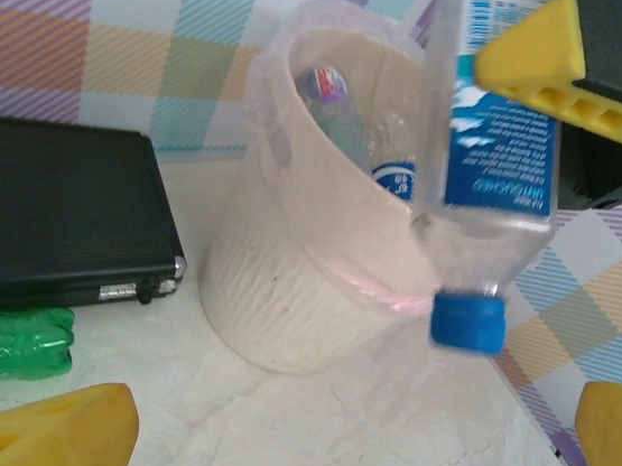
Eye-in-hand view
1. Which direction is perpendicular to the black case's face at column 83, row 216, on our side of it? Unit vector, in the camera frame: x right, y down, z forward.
[0.44, -0.59, -0.67]
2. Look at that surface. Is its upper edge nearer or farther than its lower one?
Farther.
